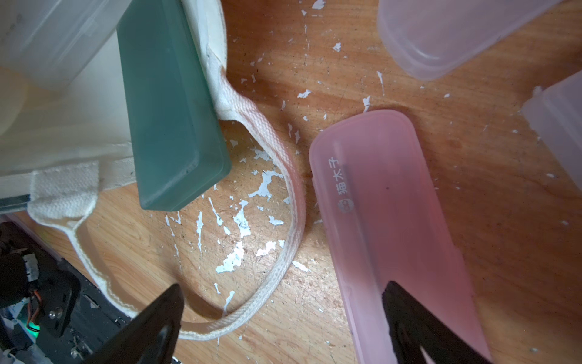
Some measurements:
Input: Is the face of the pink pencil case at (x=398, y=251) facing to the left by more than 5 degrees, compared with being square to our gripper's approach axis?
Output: yes
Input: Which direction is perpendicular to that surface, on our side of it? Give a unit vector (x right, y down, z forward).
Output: x=-0.22, y=-0.07, z=-0.97
